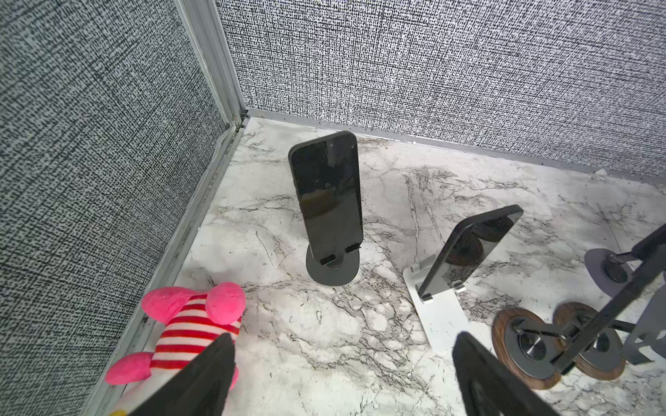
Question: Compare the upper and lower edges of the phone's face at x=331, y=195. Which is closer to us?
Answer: upper

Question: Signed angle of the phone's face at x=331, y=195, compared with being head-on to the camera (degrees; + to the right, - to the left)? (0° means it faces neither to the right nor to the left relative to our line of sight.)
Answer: 28

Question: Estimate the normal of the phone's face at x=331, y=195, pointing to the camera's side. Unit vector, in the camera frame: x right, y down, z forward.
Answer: (0.42, 0.50, -0.76)

